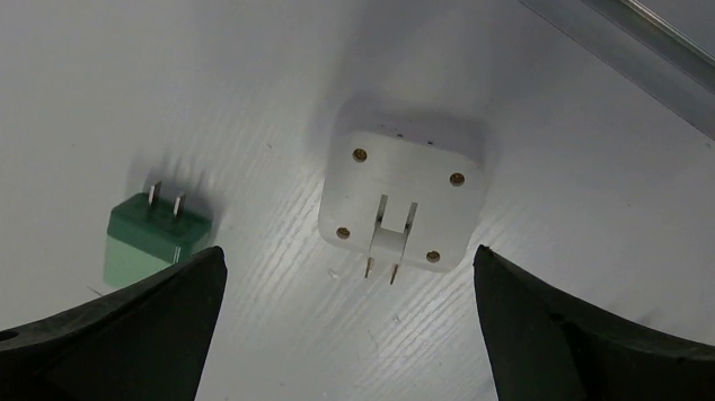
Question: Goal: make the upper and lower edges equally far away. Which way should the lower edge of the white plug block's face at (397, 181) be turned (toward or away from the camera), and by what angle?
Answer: Turn it 20 degrees toward the camera

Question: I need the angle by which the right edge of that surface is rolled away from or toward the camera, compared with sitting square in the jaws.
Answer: 8 degrees toward

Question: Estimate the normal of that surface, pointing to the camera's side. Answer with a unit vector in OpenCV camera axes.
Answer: x=-0.17, y=0.38, z=-0.91

